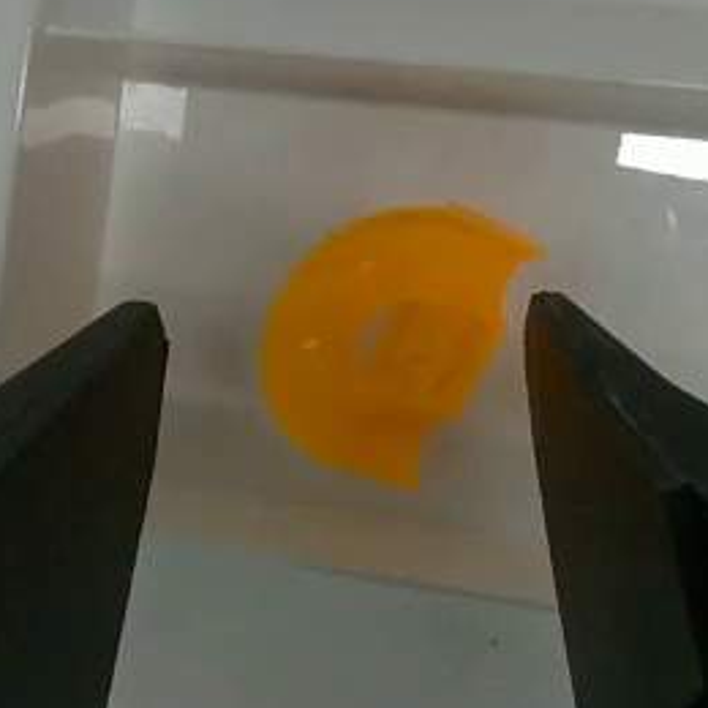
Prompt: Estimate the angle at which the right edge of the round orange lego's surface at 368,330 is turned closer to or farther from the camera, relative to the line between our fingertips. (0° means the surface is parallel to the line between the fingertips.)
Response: 8° closer to the camera.

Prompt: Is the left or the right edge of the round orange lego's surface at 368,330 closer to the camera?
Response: The right edge.

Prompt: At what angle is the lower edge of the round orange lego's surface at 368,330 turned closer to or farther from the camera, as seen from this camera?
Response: 2° closer to the camera.

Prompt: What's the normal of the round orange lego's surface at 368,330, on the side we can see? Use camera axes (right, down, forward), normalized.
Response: x=-0.17, y=-0.01, z=-0.99

